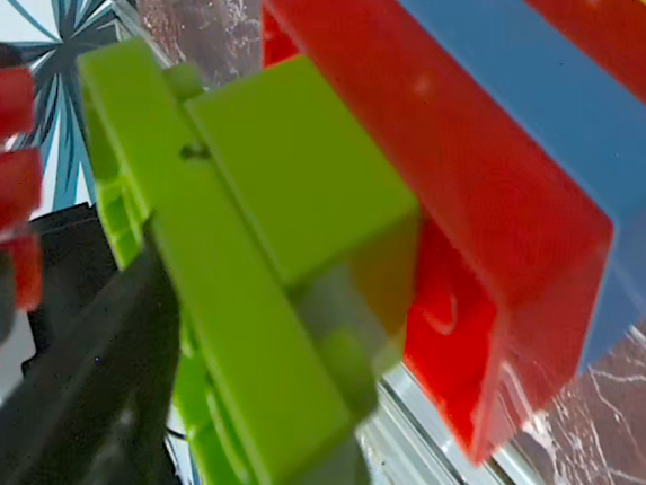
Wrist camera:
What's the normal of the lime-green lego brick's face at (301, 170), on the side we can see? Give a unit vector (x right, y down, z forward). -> x=0.00, y=-0.59, z=-0.81
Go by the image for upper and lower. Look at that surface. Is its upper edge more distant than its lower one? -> Yes
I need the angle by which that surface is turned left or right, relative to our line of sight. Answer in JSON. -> {"direction": "left", "degrees": 1}
